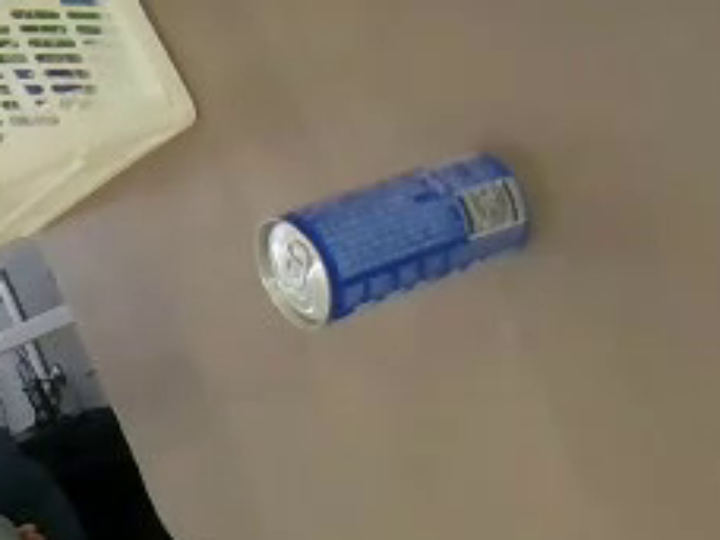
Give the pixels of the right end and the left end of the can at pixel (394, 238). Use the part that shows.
(523, 193) and (265, 287)
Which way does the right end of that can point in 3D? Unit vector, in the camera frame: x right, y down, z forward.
x=0.77, y=-0.32, z=0.55
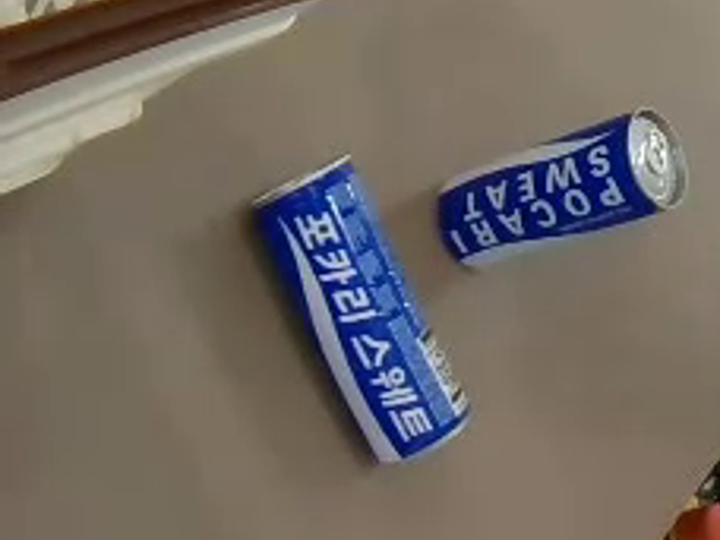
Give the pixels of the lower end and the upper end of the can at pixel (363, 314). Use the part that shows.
(432, 449) and (301, 177)
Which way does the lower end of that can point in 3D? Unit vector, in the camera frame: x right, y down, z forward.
x=0.44, y=0.89, z=0.11
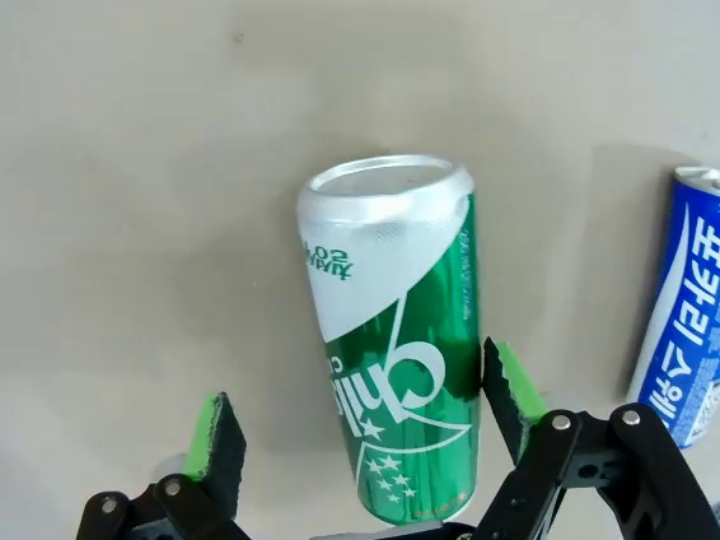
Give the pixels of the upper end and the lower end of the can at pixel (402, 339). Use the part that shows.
(377, 157) and (421, 521)
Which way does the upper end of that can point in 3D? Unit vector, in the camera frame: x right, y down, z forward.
x=-0.15, y=-0.90, z=-0.41
